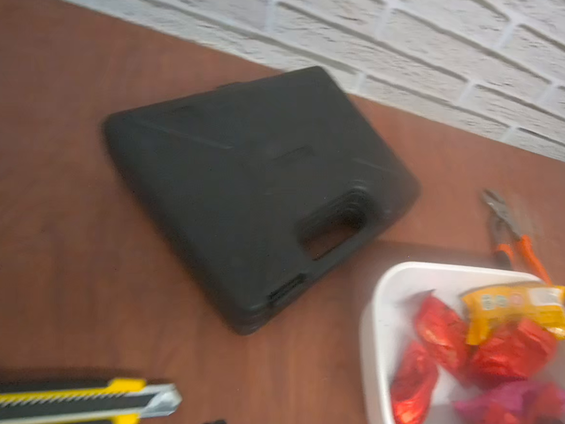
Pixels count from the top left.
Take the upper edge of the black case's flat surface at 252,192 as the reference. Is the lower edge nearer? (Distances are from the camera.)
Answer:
yes
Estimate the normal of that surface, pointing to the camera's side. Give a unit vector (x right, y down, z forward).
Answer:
(0.16, -0.52, -0.84)
